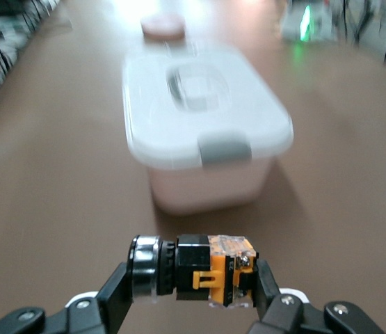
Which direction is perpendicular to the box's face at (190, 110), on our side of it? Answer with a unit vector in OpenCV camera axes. (0.01, -0.69, -0.73)
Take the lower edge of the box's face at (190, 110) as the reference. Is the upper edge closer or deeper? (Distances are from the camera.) Deeper.
